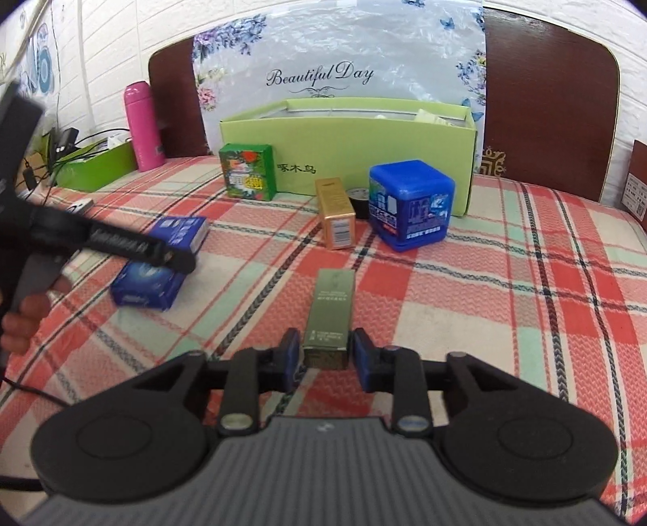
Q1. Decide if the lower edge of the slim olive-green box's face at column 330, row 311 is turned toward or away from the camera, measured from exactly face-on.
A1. Toward

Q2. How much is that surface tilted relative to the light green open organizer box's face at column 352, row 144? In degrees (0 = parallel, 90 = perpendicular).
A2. 89°

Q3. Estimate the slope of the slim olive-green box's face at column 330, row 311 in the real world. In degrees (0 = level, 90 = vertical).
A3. 1°

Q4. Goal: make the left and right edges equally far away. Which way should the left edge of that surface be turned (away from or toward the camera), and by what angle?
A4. Turn it toward the camera by 4°

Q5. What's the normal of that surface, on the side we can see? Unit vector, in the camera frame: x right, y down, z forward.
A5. x=-0.06, y=-0.78, z=-0.63

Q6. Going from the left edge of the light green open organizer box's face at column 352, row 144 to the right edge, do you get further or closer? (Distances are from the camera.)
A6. Closer

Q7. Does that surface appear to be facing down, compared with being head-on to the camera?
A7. Yep

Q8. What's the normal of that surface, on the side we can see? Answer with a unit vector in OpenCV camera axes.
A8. x=-0.39, y=0.61, z=-0.69

